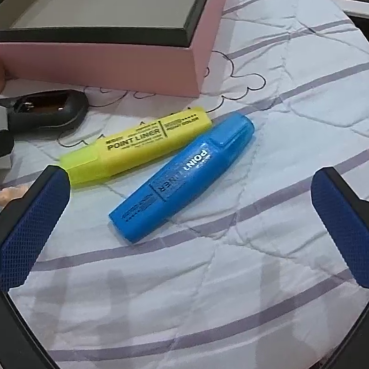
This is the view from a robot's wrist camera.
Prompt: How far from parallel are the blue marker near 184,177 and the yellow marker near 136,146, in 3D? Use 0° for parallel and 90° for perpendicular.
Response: 19°.

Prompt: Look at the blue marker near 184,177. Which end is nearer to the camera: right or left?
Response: Left.

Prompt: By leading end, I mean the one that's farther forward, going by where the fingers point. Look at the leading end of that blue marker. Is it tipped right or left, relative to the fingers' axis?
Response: Right.

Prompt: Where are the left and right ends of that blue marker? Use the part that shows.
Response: 119,232 and 248,118

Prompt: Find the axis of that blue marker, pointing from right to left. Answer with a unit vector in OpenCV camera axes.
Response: x=-0.73, y=0.66, z=-0.17

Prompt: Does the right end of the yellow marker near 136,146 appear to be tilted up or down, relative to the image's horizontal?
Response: Up.

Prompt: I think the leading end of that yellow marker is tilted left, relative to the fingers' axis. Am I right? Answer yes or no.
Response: No.

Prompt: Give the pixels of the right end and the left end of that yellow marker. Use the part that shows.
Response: 209,117 and 63,173

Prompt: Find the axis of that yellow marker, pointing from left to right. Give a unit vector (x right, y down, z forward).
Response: x=0.92, y=-0.39, z=0.08

